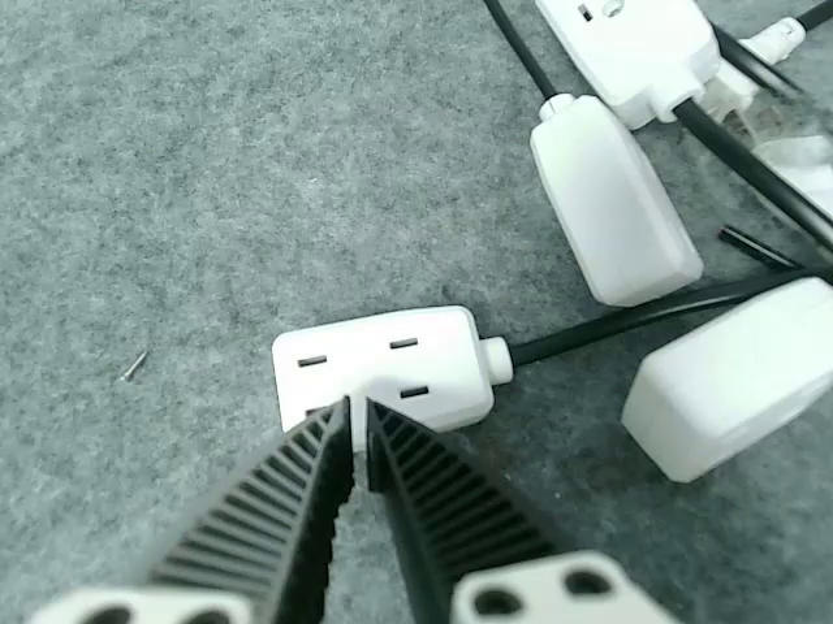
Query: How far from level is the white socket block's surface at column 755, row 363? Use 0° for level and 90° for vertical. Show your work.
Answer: Normal (right, down, forward): x=-0.18, y=-0.41, z=-0.89
Up: x=-0.09, y=-0.27, z=-0.96
Result: 10°
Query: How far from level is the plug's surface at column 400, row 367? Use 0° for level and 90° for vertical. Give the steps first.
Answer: Normal (right, down, forward): x=0.02, y=-0.26, z=-0.97
Up: x=-0.09, y=-0.27, z=-0.96
Result: 6°
